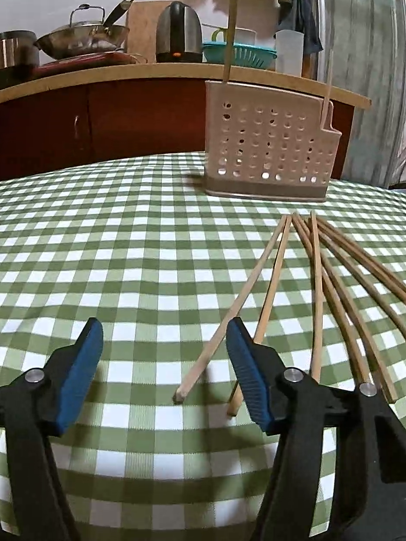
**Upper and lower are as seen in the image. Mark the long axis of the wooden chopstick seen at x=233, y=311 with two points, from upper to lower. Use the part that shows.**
x=284, y=216 and x=174, y=401

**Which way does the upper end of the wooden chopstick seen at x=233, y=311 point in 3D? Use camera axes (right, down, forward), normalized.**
[0.46, -0.55, 0.70]

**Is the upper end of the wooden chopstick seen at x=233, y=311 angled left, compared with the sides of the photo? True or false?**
False.

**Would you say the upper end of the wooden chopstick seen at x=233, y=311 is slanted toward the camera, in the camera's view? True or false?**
False.

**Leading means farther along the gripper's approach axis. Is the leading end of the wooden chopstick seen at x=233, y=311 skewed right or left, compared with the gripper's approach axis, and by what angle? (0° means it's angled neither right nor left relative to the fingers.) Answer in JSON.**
{"direction": "right", "degrees": 36}

